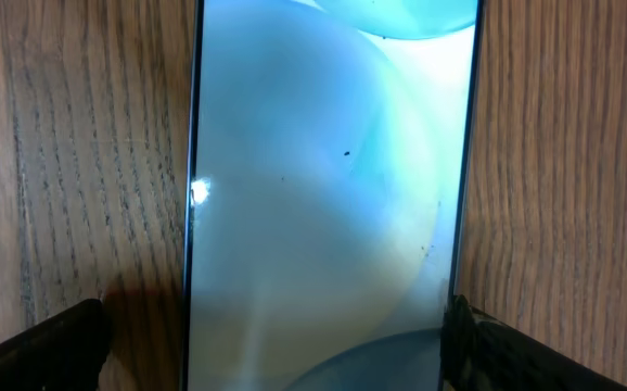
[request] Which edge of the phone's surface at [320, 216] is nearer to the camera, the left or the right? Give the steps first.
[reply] Normal (right, down, forward): x=0.17, y=0.07, z=-0.98
Result: left
